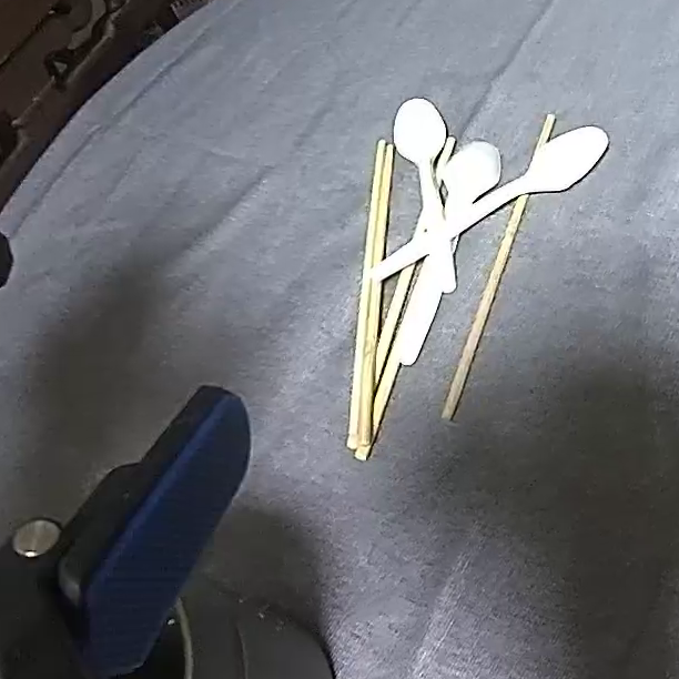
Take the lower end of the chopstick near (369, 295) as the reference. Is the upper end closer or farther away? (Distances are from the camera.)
Farther away
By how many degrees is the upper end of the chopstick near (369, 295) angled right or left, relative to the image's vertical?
Right by 5°
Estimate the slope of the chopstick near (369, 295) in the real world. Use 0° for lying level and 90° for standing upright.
1°
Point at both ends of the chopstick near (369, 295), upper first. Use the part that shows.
(386, 140) and (358, 449)
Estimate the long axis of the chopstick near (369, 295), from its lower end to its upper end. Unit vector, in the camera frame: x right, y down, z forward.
[0.10, -0.85, 0.52]
